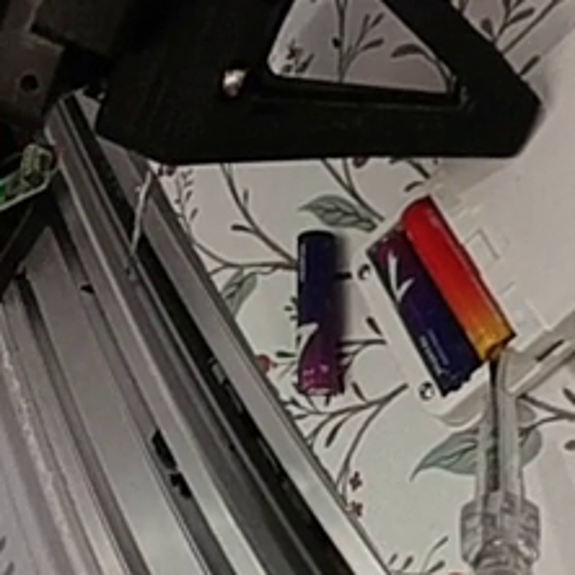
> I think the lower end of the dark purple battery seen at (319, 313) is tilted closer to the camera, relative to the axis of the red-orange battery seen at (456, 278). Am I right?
No.
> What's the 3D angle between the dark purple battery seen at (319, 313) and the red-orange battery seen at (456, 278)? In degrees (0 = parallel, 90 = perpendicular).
26°.
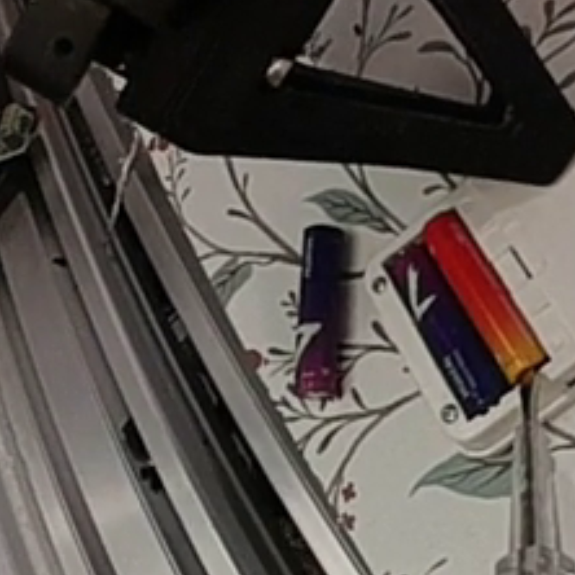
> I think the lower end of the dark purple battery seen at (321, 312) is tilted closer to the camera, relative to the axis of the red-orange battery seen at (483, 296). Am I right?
No.
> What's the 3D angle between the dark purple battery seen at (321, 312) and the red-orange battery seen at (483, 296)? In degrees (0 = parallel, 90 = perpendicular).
29°.
